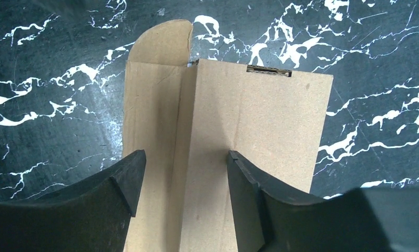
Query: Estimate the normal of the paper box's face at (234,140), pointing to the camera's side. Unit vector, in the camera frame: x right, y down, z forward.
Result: [0.17, 0.17, -0.97]
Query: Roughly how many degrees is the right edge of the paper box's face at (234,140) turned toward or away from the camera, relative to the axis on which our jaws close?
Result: away from the camera by 6 degrees
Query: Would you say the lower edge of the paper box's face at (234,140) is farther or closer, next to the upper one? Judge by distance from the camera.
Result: farther
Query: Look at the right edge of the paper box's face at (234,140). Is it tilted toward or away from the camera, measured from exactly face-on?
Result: away from the camera
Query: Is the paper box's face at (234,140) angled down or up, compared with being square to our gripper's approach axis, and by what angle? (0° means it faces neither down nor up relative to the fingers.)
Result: up by 39 degrees
